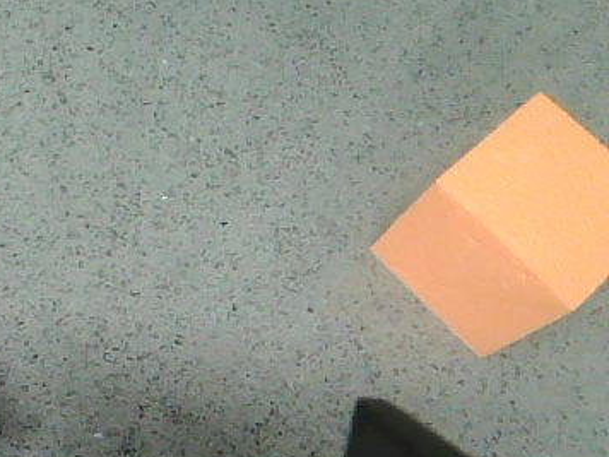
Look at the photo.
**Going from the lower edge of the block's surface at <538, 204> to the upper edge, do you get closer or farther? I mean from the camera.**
Farther

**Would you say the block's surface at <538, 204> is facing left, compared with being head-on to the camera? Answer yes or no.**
No

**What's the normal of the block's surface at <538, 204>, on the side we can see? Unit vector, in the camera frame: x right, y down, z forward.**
(0.29, -0.40, -0.87)

